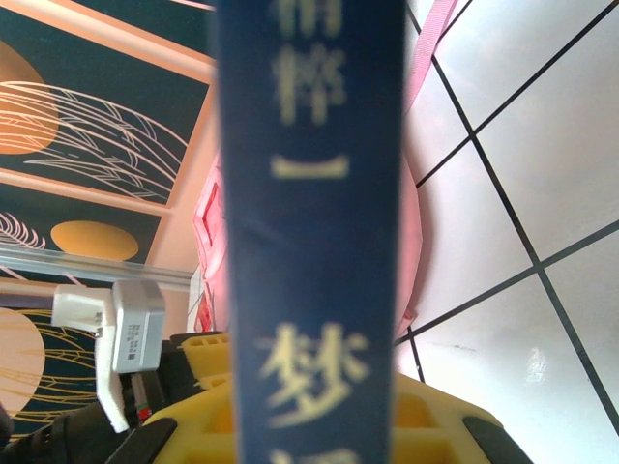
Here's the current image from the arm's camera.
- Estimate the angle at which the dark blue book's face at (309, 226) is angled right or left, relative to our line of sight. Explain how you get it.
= Normal (right, down, forward): [0.01, 0.16, -0.99]
Result: 1° right
